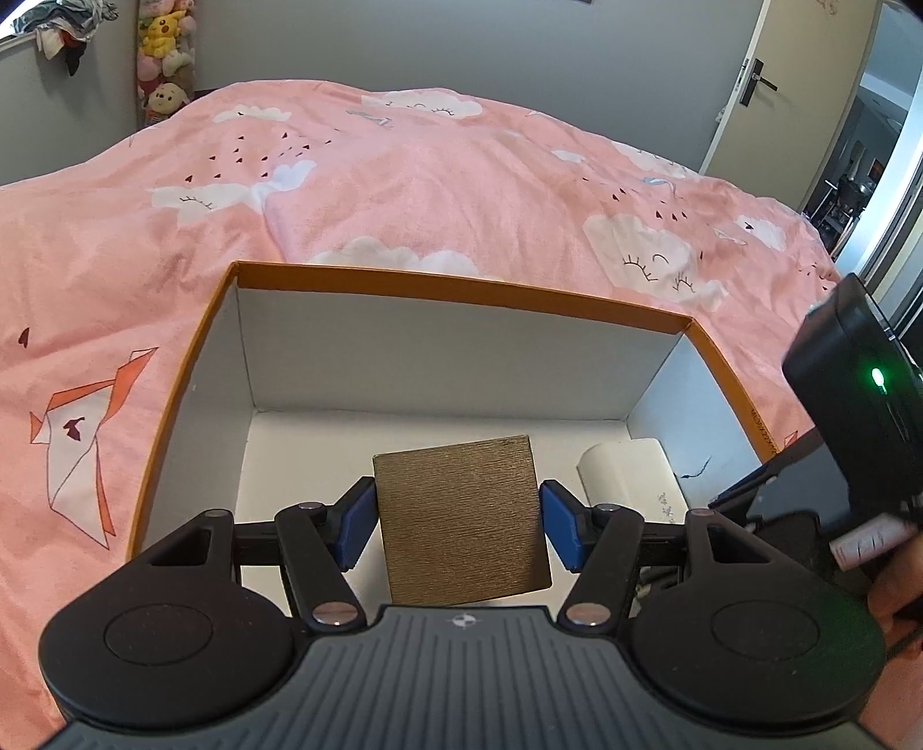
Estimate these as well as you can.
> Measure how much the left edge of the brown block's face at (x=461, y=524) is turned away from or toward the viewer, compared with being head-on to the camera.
1 degree toward.
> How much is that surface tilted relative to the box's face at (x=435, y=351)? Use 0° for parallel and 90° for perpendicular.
57 degrees.
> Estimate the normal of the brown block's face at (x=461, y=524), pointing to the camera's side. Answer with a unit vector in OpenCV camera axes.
x=0.01, y=-0.24, z=-0.97
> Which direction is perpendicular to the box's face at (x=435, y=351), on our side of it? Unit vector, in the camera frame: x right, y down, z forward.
x=0.12, y=0.67, z=-0.73
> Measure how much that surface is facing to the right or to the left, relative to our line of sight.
6 degrees right.
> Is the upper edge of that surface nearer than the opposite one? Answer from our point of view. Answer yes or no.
Yes.
